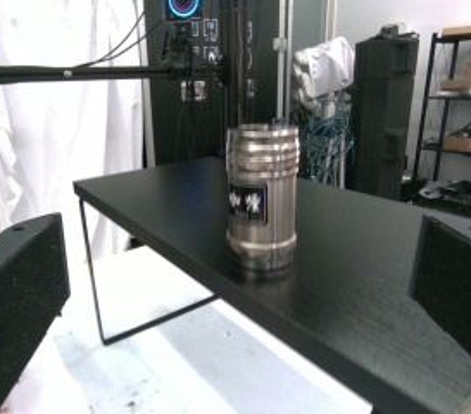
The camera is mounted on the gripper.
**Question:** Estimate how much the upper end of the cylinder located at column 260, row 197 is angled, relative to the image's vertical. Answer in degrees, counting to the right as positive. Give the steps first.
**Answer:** Ends: upper column 260, row 124; lower column 259, row 270
Result: 0

